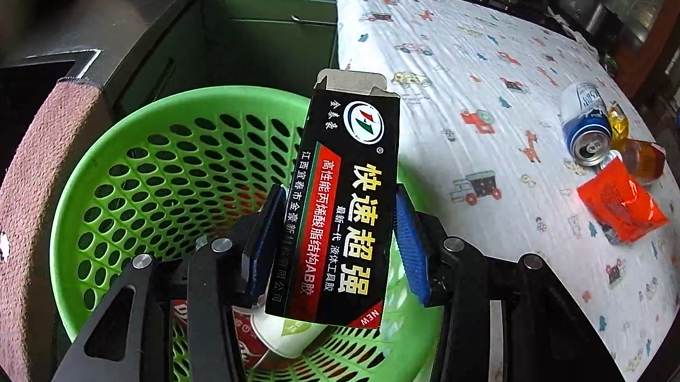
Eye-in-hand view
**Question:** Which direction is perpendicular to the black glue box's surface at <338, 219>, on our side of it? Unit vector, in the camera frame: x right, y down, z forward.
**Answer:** x=0.09, y=-0.33, z=-0.94

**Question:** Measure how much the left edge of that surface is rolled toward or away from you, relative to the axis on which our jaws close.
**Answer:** toward by 4°

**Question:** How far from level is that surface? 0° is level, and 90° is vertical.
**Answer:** 11°

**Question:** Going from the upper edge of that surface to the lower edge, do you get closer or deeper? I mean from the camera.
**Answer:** closer

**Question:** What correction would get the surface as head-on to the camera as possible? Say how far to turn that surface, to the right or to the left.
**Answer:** turn it left by 5°

